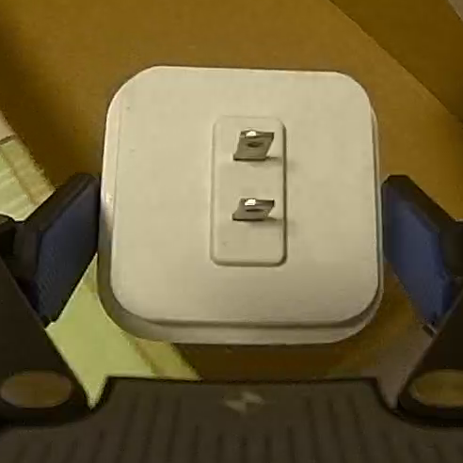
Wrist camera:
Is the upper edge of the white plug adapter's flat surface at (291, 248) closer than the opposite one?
No.

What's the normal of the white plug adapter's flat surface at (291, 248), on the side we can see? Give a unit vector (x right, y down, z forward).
x=0.01, y=-0.31, z=-0.95

